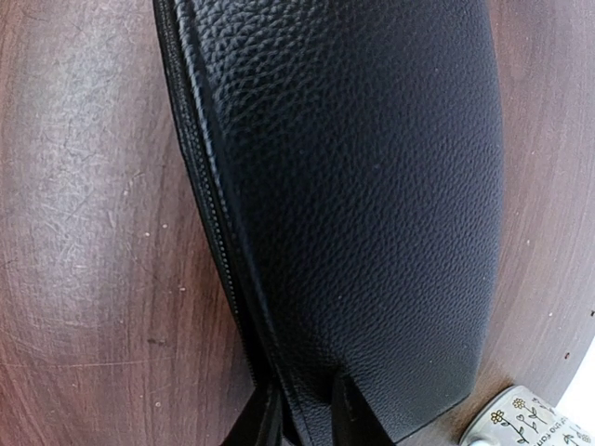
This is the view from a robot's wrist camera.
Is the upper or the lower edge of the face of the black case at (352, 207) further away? Lower.
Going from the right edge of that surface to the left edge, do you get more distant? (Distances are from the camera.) No.
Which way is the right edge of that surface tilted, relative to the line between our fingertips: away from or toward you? Away.
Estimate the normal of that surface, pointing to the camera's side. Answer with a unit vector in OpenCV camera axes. (0.39, 0.24, -0.89)
